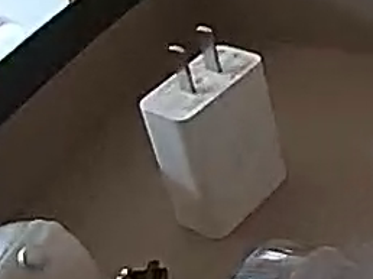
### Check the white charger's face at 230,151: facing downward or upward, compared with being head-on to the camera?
Downward.

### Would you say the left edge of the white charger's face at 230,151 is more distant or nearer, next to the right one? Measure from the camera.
Nearer.

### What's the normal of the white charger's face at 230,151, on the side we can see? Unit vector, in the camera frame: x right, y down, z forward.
(0.63, 0.27, -0.73)

